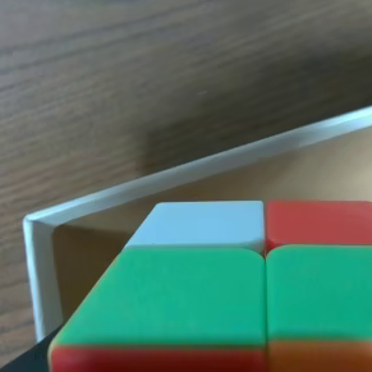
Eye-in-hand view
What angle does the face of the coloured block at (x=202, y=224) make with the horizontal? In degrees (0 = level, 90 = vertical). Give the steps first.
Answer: Normal (right, down, forward): [-0.05, -0.93, -0.36]
Up: [-0.24, -0.20, -0.95]
Result: 57°
